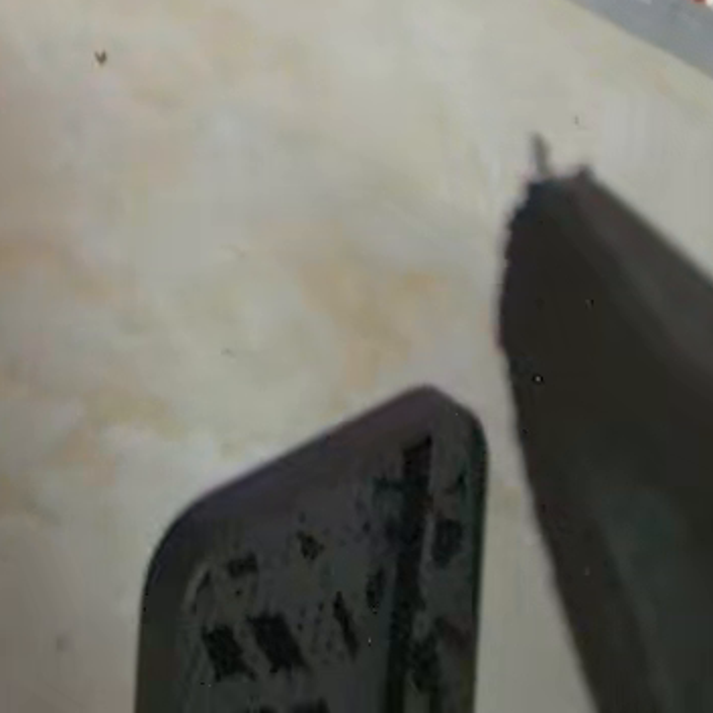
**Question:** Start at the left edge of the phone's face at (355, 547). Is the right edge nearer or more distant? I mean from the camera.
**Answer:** more distant

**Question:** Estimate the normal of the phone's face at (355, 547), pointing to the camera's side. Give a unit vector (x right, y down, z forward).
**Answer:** x=0.73, y=0.01, z=-0.68

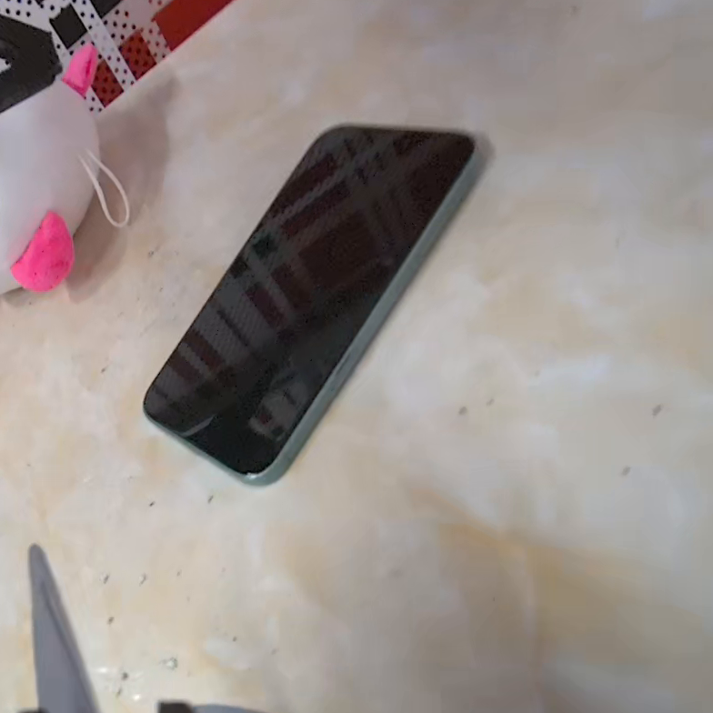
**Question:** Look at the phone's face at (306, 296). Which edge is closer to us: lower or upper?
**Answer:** lower

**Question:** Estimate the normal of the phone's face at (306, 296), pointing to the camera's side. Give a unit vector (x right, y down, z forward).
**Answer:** x=-0.26, y=-0.51, z=-0.82

